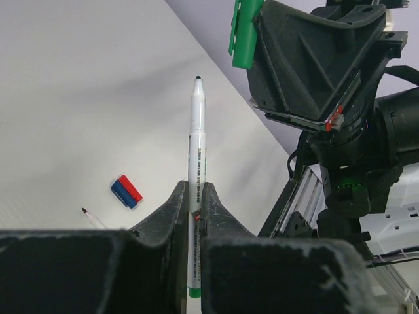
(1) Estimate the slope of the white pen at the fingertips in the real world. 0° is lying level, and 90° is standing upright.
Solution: 27 deg
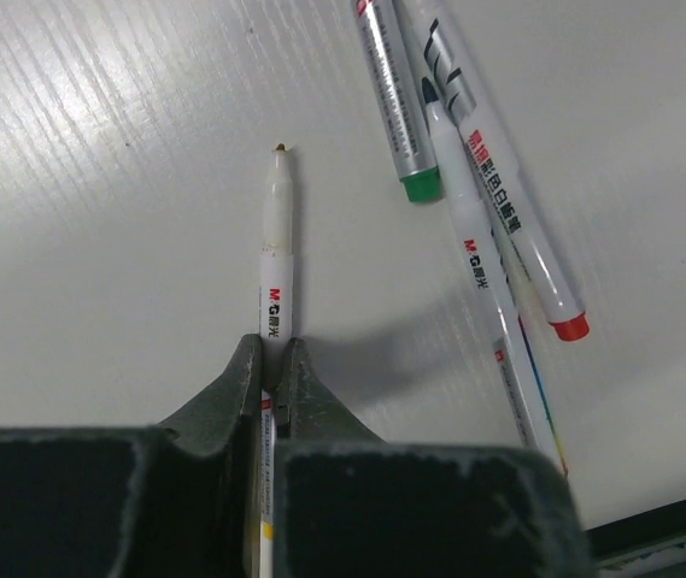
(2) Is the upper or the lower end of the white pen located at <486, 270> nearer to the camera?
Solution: upper
